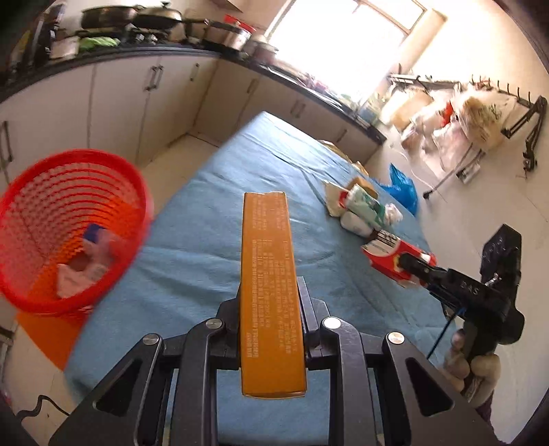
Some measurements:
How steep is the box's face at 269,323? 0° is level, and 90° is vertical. 26 degrees
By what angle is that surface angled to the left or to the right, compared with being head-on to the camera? 2 degrees right
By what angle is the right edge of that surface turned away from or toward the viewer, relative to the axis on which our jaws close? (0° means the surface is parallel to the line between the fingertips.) 2 degrees away
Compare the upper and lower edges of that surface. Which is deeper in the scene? upper
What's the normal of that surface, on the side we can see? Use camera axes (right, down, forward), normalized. (0.06, -0.64, -0.76)
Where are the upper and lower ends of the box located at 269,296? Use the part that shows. 265,192 and 275,398
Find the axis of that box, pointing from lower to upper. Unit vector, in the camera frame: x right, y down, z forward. (-0.06, -0.77, 0.64)
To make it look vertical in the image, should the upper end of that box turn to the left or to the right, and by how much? turn it 3 degrees right
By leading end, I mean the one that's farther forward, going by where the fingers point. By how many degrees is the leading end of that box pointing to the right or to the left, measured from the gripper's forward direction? 4 degrees left
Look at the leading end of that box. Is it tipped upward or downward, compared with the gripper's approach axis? up
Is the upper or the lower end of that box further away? upper
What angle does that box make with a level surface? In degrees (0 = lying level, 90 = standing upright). 4 degrees
